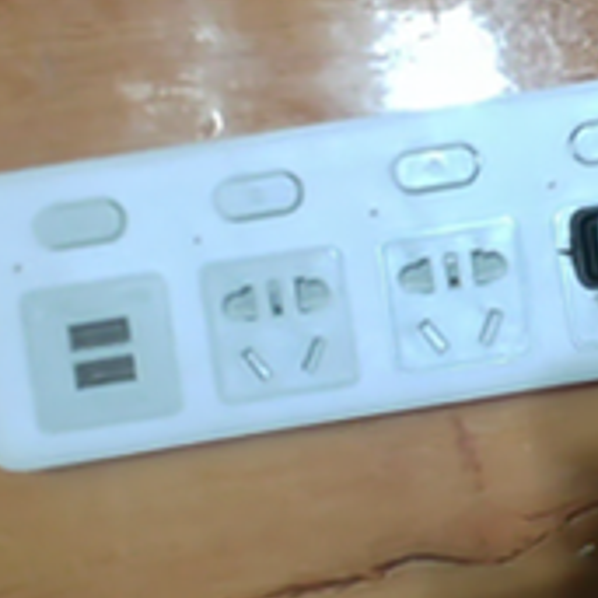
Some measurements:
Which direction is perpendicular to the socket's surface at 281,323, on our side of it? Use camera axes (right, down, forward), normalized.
x=-0.12, y=0.05, z=-0.99

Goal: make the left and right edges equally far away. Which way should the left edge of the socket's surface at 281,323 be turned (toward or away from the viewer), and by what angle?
Turn it 8 deg toward the viewer.

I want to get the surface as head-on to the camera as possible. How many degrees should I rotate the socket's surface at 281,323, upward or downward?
Turn it 4 deg upward.

